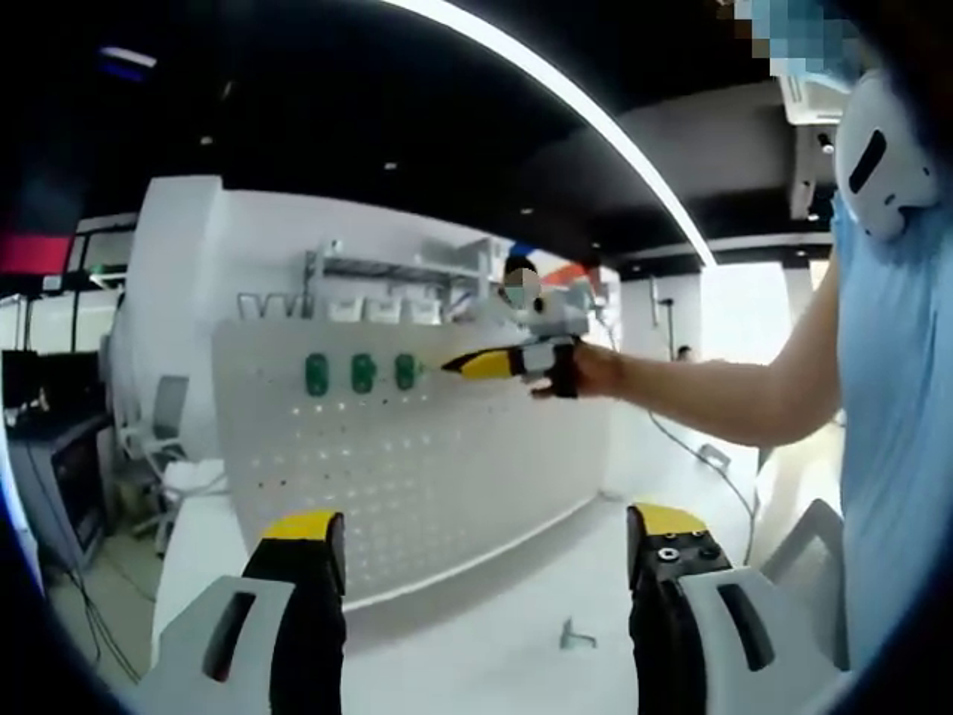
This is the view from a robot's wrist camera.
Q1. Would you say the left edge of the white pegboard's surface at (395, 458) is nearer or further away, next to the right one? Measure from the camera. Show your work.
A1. Normal (right, down, forward): x=0.62, y=0.01, z=-0.78
Result: nearer

